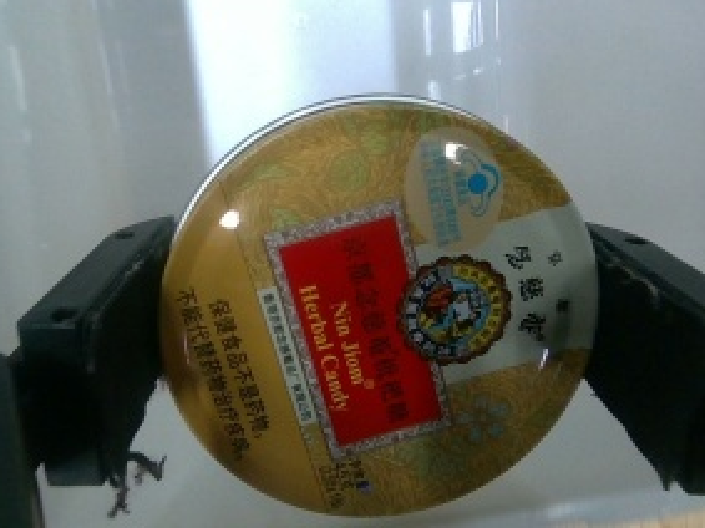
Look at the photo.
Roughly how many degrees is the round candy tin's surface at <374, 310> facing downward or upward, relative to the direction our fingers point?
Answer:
Upward by 7°
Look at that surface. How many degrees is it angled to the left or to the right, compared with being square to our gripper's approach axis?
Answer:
To the right by 2°
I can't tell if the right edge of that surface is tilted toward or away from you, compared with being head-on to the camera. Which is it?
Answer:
Away from me
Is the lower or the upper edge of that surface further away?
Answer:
The lower edge
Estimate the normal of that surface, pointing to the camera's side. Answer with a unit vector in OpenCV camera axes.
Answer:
(0.10, 0.26, -0.96)
